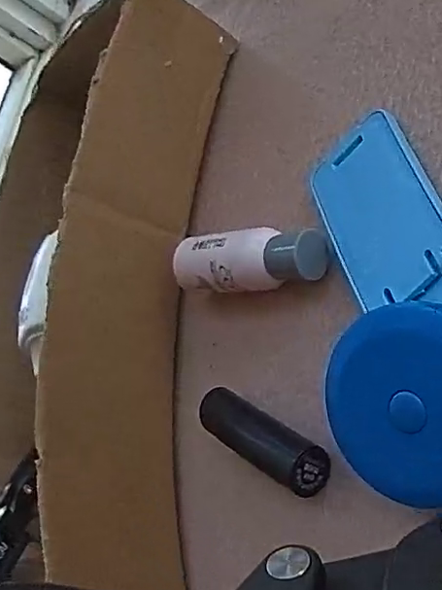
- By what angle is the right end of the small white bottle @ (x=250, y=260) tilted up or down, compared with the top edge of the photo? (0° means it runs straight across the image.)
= 4° up
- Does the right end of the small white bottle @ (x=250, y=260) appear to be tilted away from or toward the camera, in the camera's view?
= toward the camera
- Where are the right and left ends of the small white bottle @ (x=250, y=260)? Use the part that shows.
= (x=329, y=255) and (x=173, y=266)
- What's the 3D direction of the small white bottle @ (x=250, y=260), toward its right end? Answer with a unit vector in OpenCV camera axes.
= (0.66, -0.02, -0.75)
